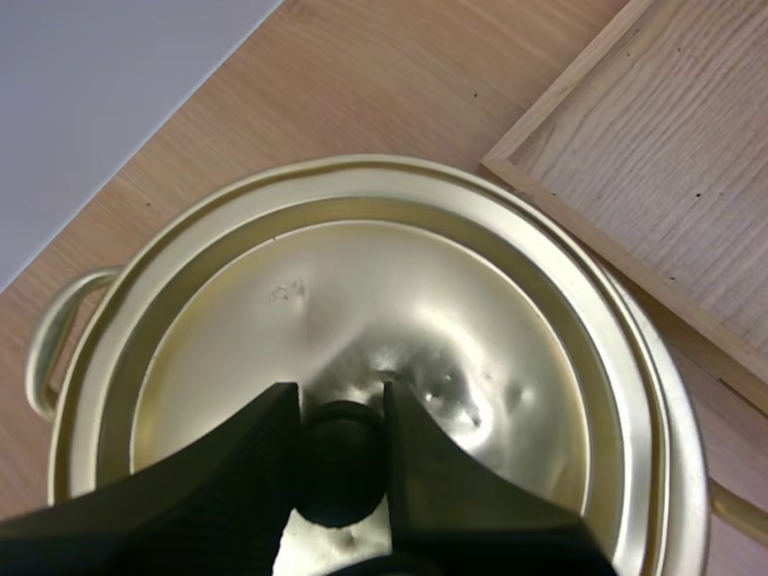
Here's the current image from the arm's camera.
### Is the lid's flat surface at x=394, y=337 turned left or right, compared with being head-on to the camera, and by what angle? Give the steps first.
Normal (right, down, forward): (-0.10, -0.11, -0.99)
Result: left by 5 degrees

